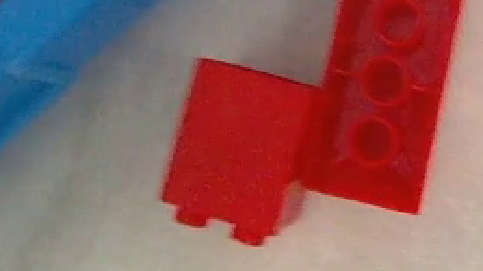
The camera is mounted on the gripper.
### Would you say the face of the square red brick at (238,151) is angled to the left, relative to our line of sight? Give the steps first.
Normal (right, down, forward): [-0.27, 0.03, -0.96]
Result: Yes

